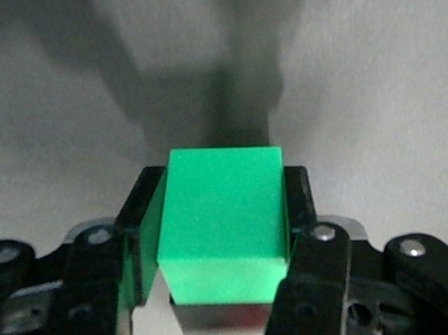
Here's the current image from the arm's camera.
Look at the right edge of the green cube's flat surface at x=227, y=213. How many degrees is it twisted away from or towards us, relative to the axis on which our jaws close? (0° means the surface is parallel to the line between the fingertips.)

0 deg

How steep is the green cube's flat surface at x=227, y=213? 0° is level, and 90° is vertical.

86 deg

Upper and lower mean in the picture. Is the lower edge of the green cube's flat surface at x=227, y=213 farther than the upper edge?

no

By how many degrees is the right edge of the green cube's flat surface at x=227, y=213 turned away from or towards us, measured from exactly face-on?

towards us by 4 deg

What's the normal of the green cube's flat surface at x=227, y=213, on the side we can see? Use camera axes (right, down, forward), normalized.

x=-0.06, y=-0.51, z=-0.86

